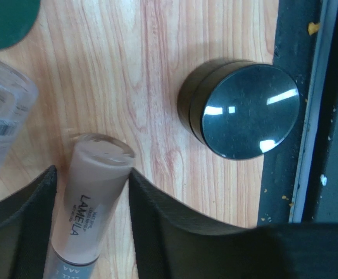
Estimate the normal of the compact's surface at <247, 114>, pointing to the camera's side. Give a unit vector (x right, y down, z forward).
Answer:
(0.29, 0.34, -0.89)
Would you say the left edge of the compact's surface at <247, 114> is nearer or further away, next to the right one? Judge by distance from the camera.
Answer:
Nearer
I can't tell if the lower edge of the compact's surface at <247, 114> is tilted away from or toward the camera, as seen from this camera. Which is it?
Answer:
Away
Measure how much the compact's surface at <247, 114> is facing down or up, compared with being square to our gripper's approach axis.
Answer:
Up by 29 degrees
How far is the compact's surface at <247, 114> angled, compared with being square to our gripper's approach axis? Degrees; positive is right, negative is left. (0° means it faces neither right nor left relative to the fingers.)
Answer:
2
